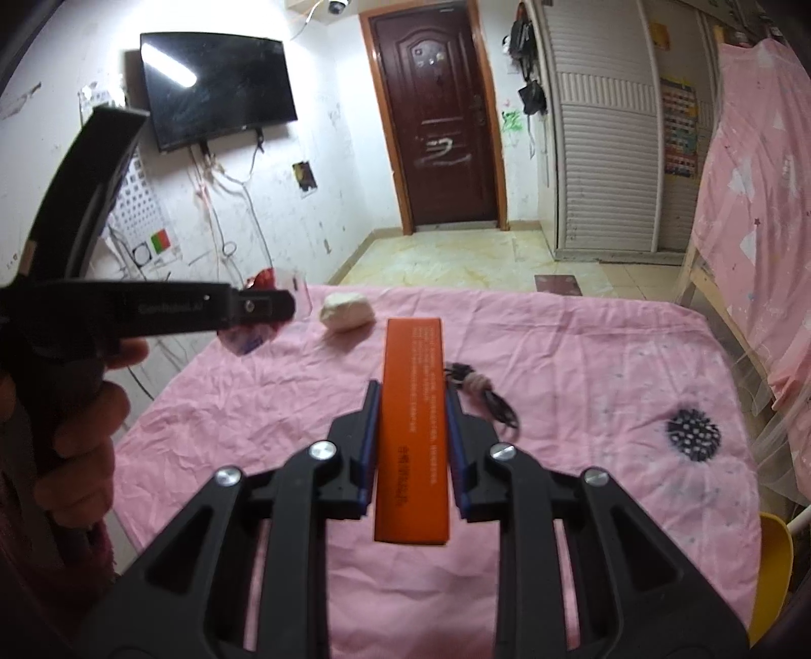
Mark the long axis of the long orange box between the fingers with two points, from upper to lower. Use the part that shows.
(413, 317) and (410, 545)
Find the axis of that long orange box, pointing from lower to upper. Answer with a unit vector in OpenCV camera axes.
x=0.03, y=-0.75, z=0.67
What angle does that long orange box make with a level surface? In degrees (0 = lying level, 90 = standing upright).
10 degrees
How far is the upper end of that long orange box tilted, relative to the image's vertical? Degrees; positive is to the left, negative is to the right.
-1
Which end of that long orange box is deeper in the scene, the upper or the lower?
Upper
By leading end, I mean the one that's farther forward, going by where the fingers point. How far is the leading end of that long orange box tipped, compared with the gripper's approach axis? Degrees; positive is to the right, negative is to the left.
1
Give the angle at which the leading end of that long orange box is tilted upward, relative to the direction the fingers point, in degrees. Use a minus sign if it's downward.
32
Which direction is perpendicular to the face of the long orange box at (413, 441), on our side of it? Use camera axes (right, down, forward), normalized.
x=-0.05, y=-0.67, z=-0.75
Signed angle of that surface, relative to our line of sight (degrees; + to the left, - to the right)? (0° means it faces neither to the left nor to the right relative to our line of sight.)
2
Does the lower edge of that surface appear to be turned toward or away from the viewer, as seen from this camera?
Toward
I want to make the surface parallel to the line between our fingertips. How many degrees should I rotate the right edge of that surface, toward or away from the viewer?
Turn it 2 degrees away from the viewer
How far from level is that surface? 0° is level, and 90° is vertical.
13 degrees
